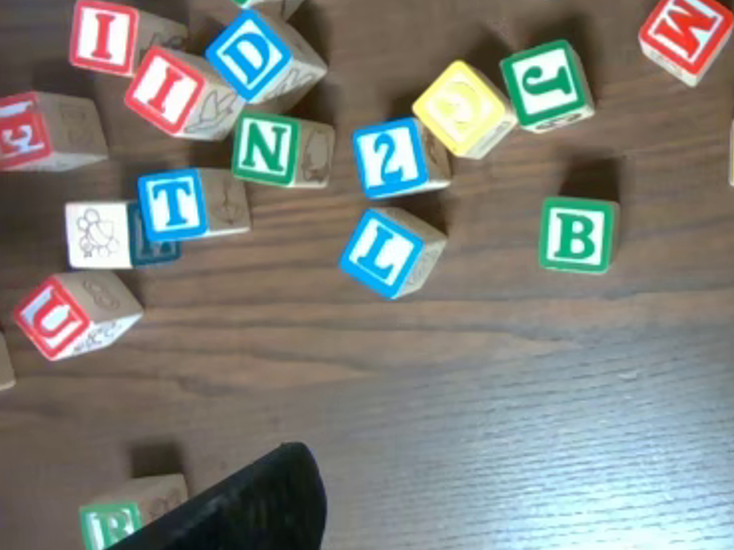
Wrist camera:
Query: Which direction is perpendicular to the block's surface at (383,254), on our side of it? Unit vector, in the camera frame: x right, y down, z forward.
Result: (-0.45, 0.11, -0.89)
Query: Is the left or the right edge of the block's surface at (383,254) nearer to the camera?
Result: The right edge.
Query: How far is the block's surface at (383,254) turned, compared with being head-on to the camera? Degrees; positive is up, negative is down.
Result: -5
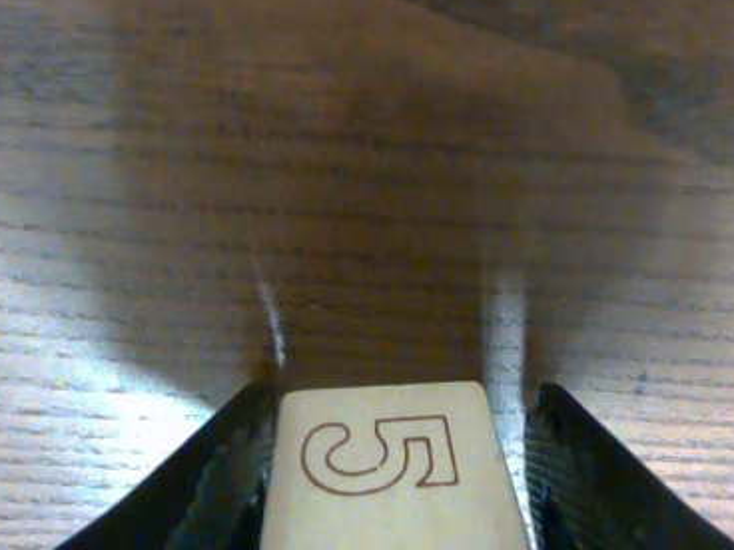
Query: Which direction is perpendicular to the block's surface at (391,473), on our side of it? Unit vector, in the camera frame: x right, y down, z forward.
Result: (-0.01, -0.82, -0.57)
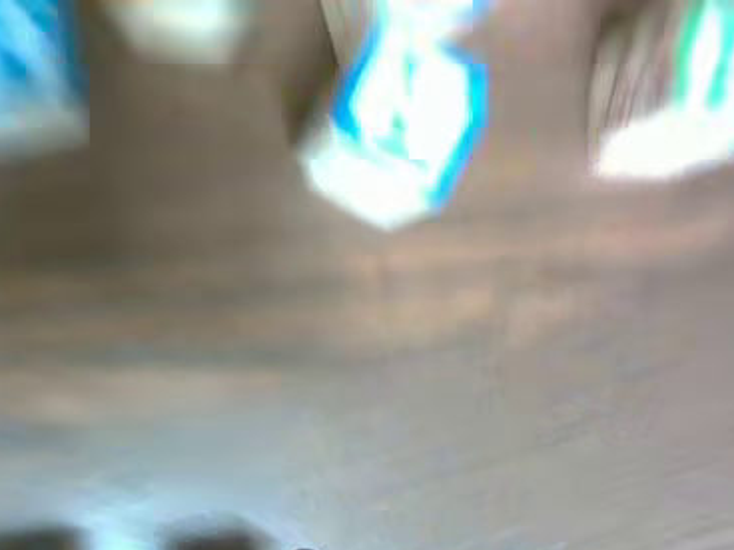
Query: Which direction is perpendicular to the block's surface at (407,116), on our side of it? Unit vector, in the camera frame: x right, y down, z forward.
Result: (0.38, -0.10, -0.92)
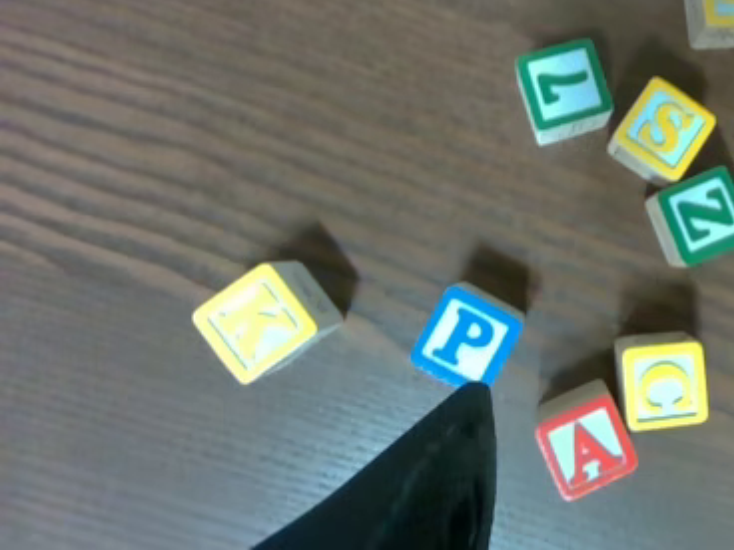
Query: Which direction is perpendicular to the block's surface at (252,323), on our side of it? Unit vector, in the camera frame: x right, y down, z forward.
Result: (-0.25, 0.01, -0.97)
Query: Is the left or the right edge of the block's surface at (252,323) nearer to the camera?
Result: The right edge.
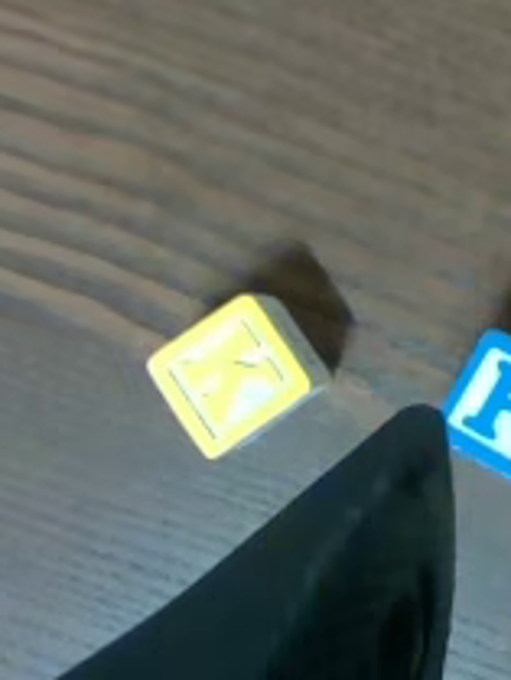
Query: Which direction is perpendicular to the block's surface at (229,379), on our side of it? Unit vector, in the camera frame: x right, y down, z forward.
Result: (-0.23, -0.02, -0.97)
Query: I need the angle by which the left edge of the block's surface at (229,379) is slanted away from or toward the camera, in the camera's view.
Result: 15° away from the camera.
